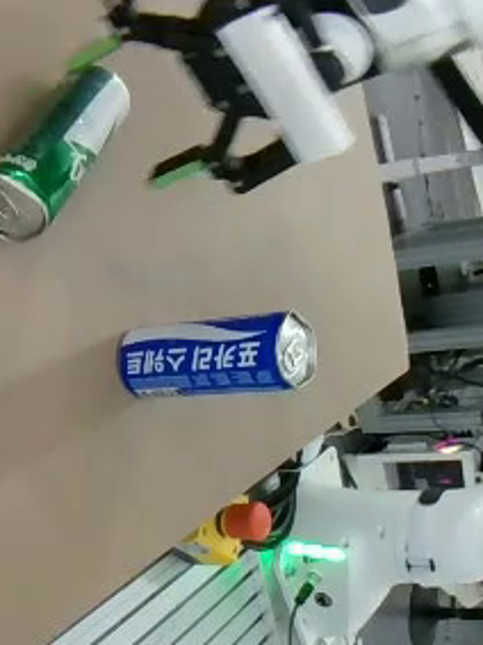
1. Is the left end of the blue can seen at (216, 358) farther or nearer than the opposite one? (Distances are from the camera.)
Farther
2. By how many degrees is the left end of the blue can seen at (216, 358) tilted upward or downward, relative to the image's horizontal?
Down by 5°
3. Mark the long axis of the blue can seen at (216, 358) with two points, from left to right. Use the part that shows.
(117, 367) and (316, 351)
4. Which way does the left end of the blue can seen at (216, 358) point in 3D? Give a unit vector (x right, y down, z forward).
x=-0.90, y=0.09, z=0.43
